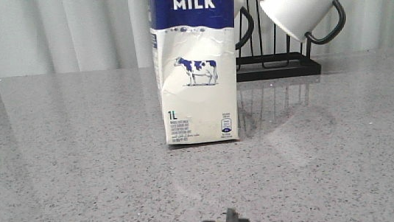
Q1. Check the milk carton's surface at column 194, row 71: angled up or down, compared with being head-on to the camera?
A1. down

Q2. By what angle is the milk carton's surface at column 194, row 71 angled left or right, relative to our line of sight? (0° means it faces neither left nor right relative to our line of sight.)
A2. 2° right

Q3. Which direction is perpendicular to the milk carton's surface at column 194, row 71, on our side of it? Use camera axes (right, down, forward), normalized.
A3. (0.04, 0.27, -0.96)

